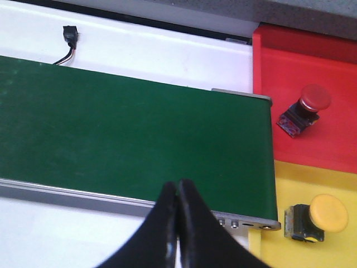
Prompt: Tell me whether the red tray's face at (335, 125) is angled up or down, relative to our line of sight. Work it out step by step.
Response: Normal (right, down, forward): (0.12, -0.48, -0.87)
Result: up

